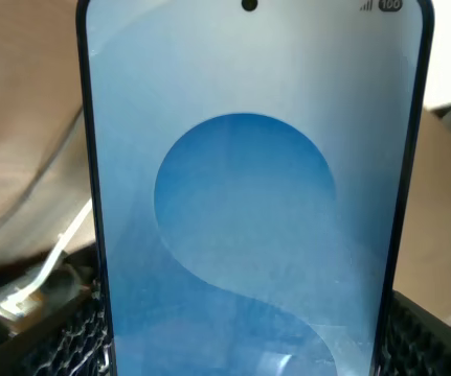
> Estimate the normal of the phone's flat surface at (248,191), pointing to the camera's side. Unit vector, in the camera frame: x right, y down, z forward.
x=-0.10, y=0.28, z=-0.96
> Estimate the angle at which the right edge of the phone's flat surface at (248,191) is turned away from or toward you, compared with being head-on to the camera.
Toward by 2°
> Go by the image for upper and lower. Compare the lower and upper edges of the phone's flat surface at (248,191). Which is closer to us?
Upper
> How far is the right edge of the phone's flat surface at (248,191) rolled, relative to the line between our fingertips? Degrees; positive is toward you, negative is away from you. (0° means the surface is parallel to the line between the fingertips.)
2
